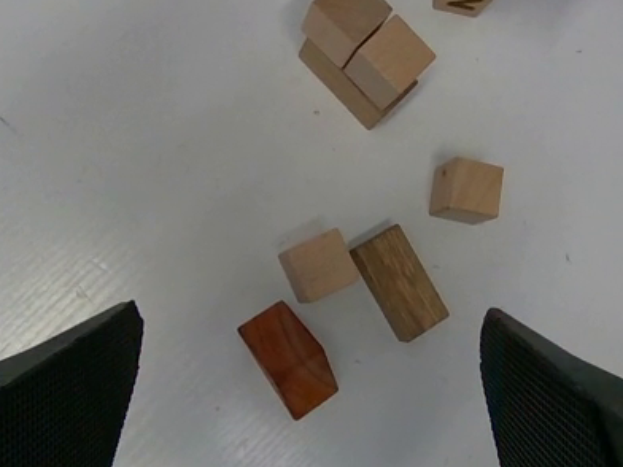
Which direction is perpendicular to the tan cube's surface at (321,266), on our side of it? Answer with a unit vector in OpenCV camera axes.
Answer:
x=0.20, y=-0.12, z=-0.97
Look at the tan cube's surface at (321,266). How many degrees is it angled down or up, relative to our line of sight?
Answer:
4 deg up
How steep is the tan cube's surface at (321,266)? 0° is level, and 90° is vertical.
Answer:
1 deg
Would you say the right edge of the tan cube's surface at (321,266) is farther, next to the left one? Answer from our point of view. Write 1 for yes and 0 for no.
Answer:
1
